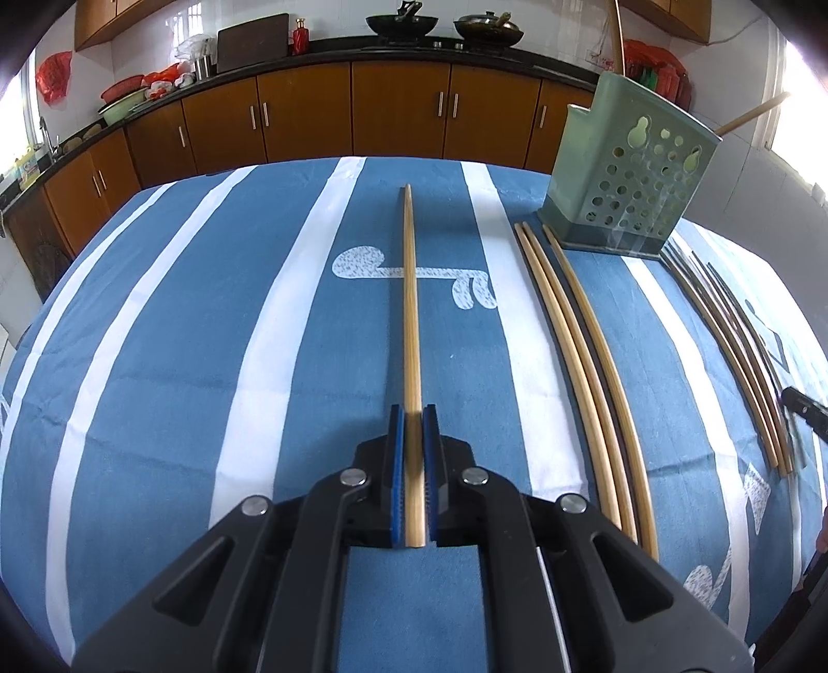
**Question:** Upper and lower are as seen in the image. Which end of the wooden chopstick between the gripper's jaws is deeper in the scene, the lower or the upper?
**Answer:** Upper

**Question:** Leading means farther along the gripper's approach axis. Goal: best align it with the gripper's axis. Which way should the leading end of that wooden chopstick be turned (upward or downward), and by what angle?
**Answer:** Turn it 36° down

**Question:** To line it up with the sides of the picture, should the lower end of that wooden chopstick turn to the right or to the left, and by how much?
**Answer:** Turn it 1° left

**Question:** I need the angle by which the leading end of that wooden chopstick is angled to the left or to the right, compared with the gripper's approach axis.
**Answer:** 1° left

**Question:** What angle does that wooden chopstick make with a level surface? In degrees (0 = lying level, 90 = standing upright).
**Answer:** 1°

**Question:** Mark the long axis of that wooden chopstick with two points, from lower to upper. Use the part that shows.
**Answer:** (416, 547) and (407, 184)

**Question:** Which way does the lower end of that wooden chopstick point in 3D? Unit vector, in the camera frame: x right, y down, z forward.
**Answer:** [0.02, 0.78, -0.63]

